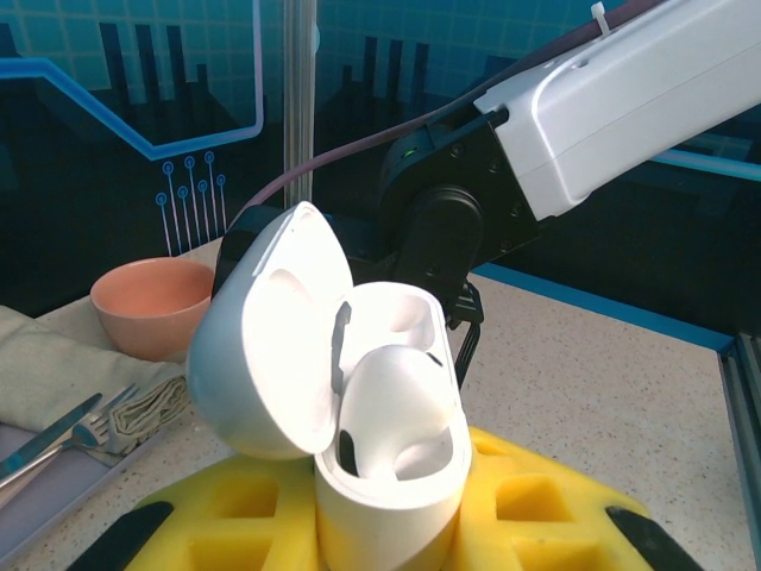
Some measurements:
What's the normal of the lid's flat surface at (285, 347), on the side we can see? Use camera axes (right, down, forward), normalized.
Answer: (0.90, -0.40, -0.18)
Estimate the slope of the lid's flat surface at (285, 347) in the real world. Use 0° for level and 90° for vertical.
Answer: 59 deg
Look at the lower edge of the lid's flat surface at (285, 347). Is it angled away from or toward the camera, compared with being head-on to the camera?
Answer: Toward the camera
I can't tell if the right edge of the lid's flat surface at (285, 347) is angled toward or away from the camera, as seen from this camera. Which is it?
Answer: Away from the camera
